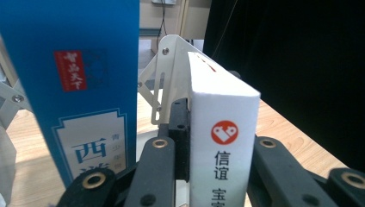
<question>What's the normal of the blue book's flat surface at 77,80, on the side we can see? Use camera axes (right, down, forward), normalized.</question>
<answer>(0.48, 0.56, -0.68)</answer>
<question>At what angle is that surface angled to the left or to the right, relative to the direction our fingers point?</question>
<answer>to the right by 31 deg</answer>
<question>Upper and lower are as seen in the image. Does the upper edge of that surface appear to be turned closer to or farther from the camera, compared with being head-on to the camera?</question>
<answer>closer to the camera</answer>
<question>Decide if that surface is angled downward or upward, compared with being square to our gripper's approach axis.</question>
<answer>downward</answer>
